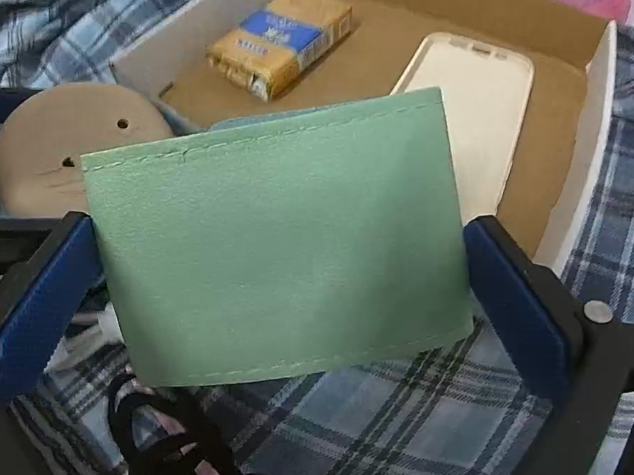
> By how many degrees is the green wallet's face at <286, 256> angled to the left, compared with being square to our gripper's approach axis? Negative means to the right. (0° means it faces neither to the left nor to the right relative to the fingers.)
4
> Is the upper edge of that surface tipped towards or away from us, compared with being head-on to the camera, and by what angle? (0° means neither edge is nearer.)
16 degrees towards
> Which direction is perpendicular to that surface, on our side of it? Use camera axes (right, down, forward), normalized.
(0.03, 0.23, -0.97)
